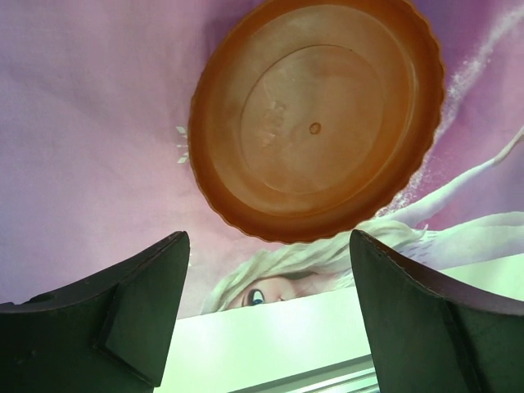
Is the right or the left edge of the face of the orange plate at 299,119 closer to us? The left edge
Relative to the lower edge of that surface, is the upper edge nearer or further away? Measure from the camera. Nearer
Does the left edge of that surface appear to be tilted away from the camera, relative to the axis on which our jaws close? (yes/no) No
